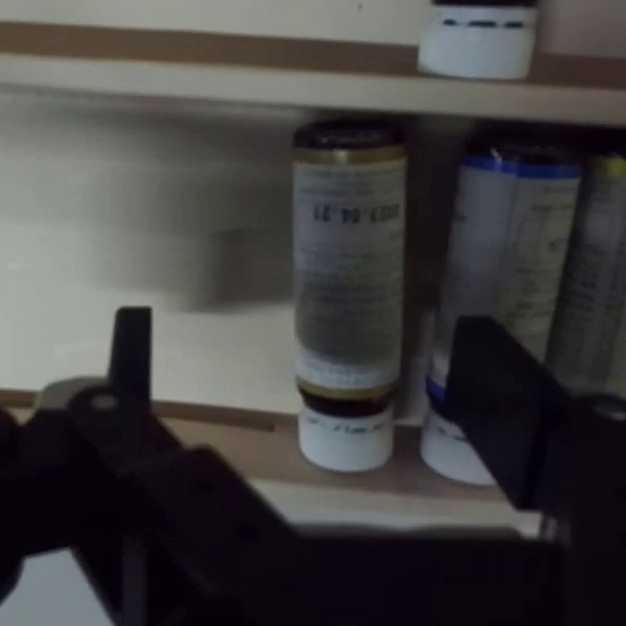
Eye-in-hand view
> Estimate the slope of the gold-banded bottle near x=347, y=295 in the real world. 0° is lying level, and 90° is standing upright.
1 deg
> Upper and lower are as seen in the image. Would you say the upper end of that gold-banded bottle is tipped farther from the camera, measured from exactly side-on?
no
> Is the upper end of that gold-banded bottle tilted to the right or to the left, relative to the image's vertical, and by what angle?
2 deg to the right
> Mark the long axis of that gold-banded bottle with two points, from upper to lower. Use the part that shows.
x=353, y=121 and x=340, y=472
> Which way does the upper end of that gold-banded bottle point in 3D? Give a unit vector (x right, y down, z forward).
(0.03, -0.93, -0.36)
